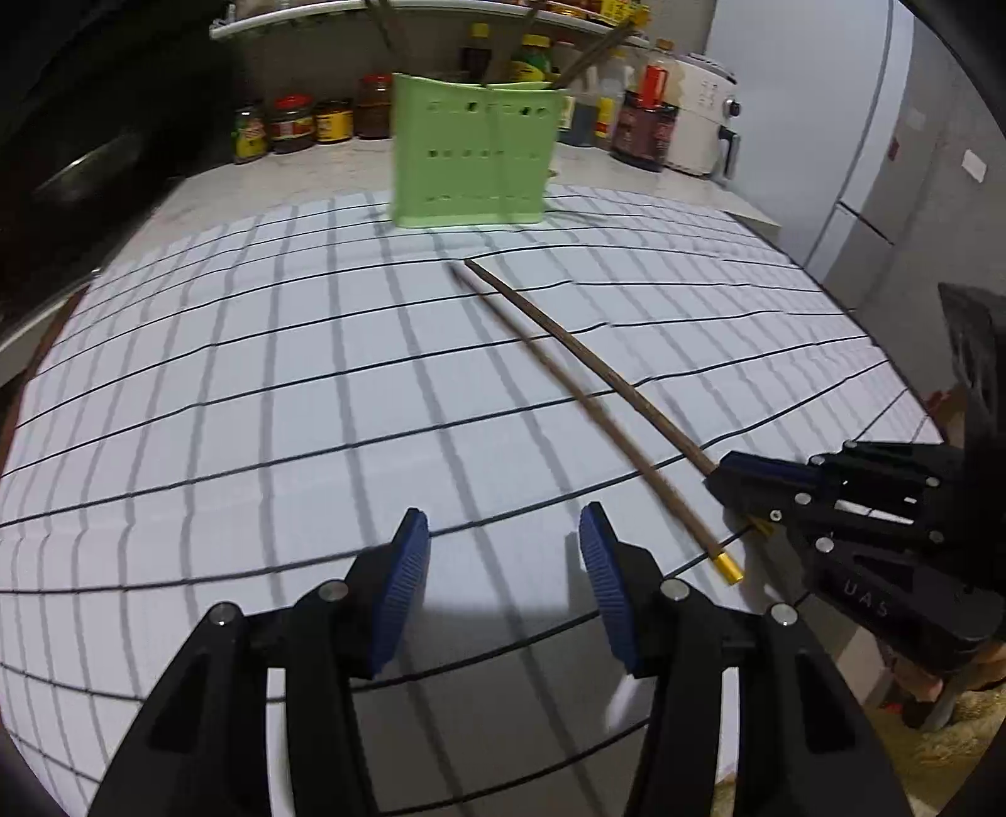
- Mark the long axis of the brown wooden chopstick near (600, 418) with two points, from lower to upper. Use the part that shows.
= (738, 581) and (449, 266)
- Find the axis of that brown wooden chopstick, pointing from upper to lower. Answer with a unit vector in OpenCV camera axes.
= x=0.54, y=0.67, z=-0.50
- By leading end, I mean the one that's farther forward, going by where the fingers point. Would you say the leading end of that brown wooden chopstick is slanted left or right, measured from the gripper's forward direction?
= Left
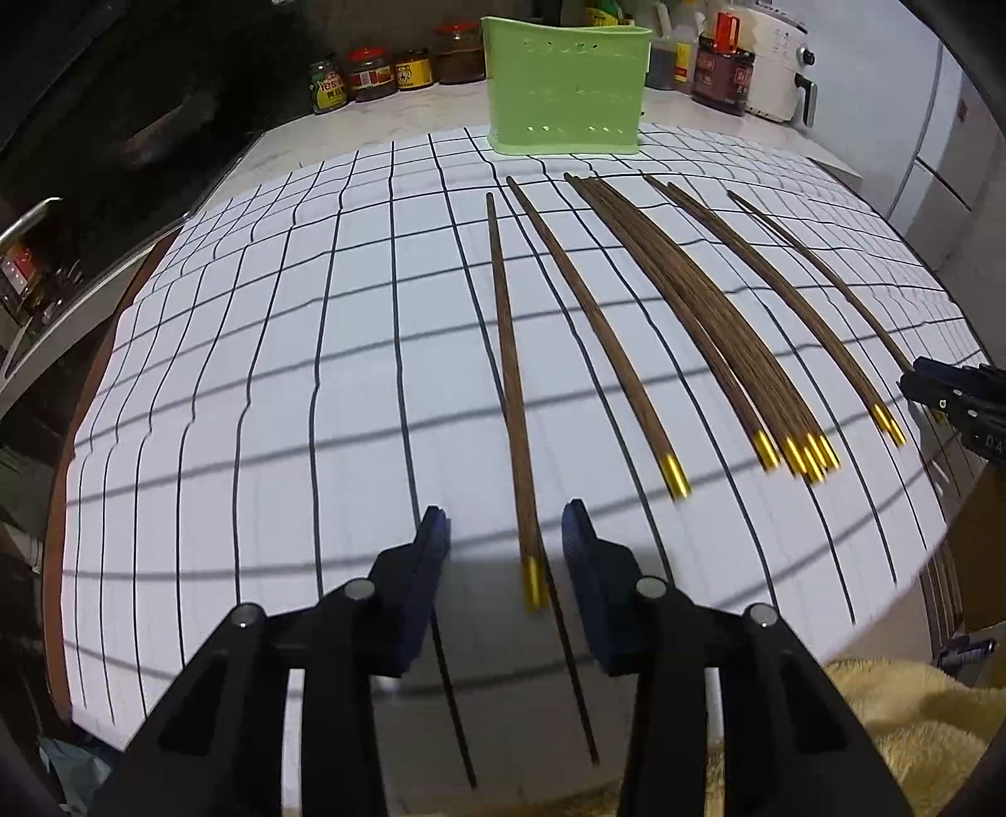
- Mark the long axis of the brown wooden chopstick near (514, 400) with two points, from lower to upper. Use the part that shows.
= (536, 609) and (488, 193)
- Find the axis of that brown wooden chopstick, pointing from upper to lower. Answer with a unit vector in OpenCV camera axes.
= x=0.08, y=0.85, z=-0.53
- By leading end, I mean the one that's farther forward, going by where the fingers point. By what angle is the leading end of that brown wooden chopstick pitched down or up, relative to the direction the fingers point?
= Up by 45 degrees
